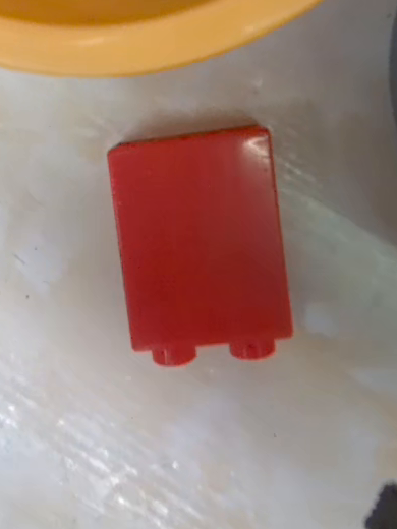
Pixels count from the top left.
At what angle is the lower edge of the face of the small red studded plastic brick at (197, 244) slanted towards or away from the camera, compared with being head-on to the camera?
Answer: 11 degrees away
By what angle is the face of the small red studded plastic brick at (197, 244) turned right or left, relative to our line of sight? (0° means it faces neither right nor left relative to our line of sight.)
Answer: 1 degree right
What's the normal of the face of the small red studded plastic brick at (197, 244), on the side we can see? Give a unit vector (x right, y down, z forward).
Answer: (0.02, 0.22, -0.98)
